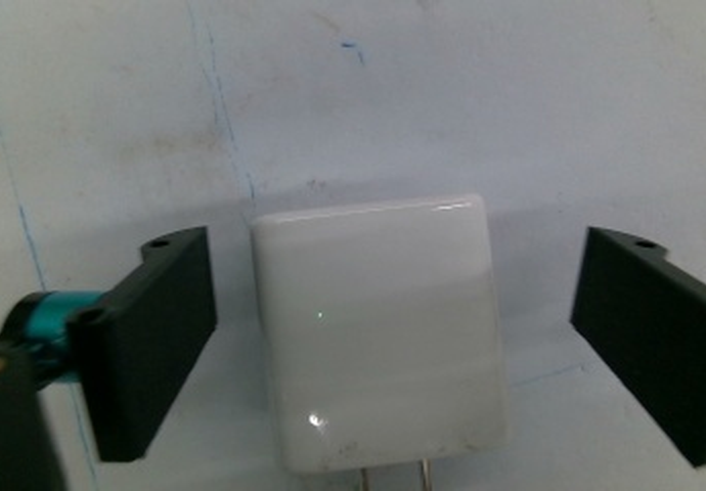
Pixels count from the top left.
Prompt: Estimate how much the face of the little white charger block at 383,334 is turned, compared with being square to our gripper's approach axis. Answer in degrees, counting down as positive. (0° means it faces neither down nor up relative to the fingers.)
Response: -21

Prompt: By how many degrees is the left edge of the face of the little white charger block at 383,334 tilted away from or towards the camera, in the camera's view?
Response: towards by 5°

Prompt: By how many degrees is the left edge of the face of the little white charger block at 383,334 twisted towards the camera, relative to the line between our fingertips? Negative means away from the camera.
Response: 1

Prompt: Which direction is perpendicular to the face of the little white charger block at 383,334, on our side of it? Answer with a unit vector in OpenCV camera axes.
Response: [0.01, -0.05, -1.00]

